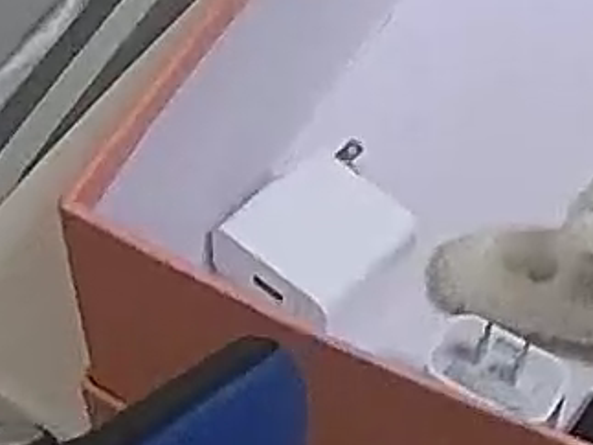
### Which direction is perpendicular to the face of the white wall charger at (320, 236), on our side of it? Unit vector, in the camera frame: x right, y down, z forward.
[0.08, -0.57, -0.82]

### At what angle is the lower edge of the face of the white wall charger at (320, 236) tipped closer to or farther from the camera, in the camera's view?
34 degrees closer.

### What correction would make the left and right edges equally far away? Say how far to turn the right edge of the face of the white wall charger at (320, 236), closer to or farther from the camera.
Turn it 6 degrees closer to the camera.

